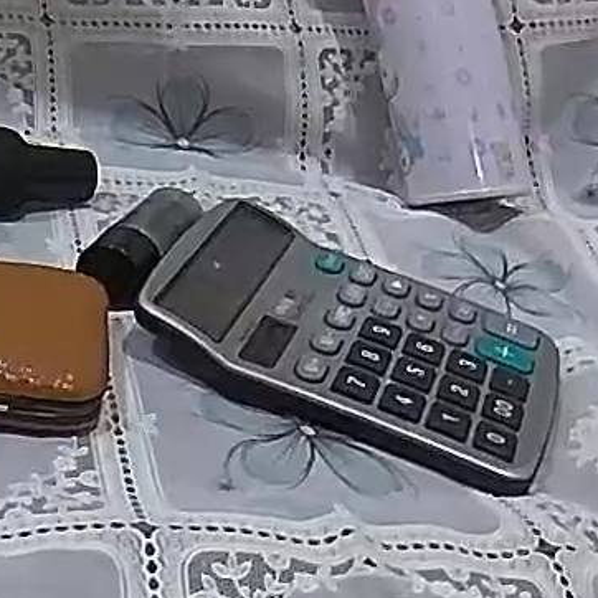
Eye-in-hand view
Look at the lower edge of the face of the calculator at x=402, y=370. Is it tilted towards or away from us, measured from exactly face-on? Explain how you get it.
Normal (right, down, forward): x=0.22, y=-0.85, z=-0.48
Result: towards us

